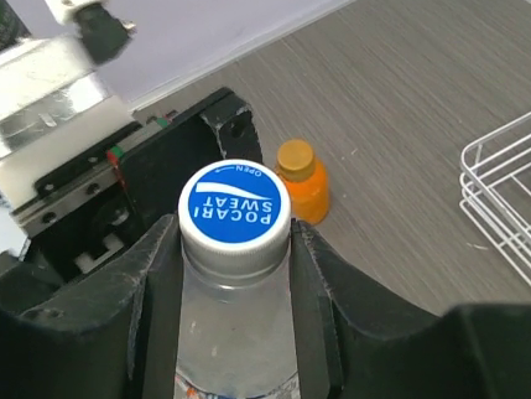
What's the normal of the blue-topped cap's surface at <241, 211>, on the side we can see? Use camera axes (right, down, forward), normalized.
(0.01, -0.49, -0.87)
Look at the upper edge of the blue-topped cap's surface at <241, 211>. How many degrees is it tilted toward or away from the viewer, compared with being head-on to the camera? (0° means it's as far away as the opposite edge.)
away from the viewer by 28 degrees
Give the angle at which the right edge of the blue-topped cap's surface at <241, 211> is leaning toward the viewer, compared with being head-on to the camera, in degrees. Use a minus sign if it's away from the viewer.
2
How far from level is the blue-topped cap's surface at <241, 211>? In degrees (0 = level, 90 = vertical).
8 degrees
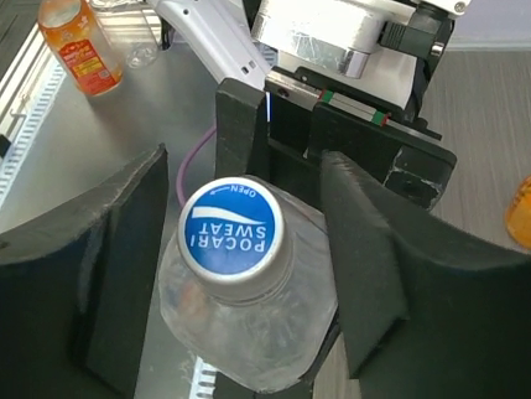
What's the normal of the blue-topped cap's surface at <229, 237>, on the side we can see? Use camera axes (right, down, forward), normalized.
(-0.12, -0.18, -0.98)
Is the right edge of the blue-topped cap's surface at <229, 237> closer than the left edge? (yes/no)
yes
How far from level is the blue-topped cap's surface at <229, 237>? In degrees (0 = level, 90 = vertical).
16 degrees
